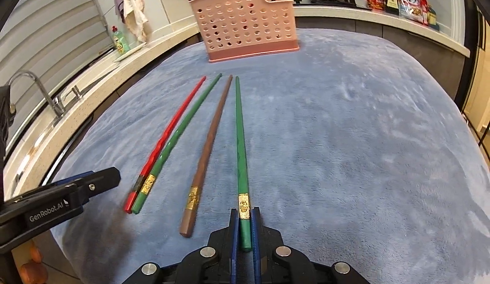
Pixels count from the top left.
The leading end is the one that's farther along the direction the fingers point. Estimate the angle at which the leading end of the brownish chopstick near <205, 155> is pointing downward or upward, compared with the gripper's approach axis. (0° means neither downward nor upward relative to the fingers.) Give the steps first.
Ends: upper <231, 75>; lower <185, 237>
Axis, lower to upper (right, down, forward): (0.09, -0.70, 0.71)
Fingers: (0.00, -0.12, 0.99)
Result: Upward by 38°.
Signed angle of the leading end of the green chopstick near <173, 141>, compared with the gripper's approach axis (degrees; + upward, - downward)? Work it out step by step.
Ends: upper <221, 73>; lower <133, 213>
Axis, lower to upper (right, down, forward): (0.23, -0.70, 0.67)
Fingers: (0.00, -0.12, 0.99)
Result: 39
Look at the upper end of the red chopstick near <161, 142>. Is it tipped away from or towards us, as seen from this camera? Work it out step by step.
Ends: upper <205, 76>; lower <126, 212>
Axis, lower to upper (right, down, forward): (0.17, -0.70, 0.69)
Result: Away from us.
